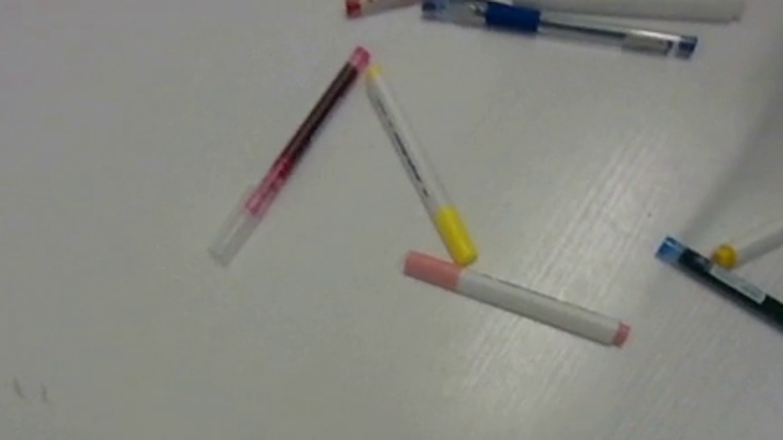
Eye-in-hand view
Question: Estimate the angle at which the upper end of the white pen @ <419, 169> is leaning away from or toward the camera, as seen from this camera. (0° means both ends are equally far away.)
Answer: 26 degrees away.

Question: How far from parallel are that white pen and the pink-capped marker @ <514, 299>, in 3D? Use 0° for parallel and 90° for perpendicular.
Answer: 42 degrees.

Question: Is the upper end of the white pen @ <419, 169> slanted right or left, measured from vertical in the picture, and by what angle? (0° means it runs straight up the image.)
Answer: 28 degrees left.

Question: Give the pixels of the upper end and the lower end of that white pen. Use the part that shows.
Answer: <365, 68> and <469, 263>

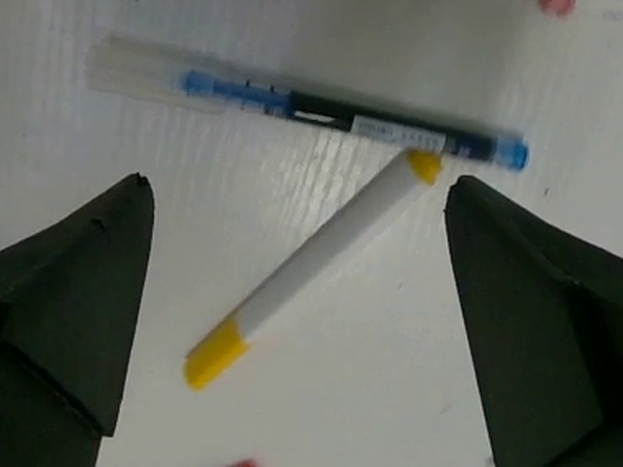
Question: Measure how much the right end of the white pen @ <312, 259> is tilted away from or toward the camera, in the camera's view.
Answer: 25 degrees toward.

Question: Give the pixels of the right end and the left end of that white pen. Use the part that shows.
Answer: <431, 147> and <183, 380>

